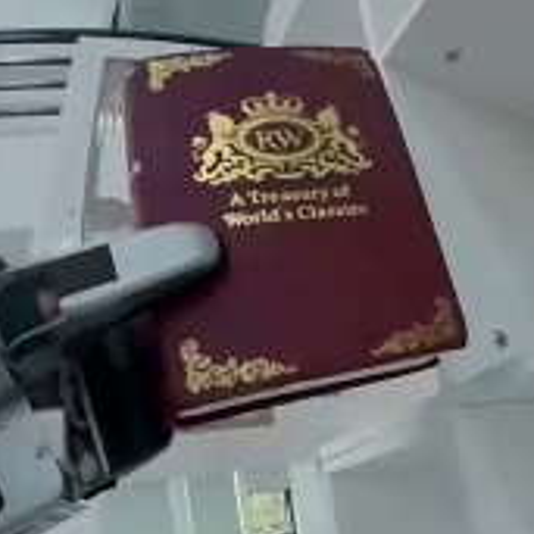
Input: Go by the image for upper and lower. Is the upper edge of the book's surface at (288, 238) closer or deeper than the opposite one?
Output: Deeper
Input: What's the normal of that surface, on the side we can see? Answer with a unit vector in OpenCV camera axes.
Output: [-0.03, -0.44, -0.90]
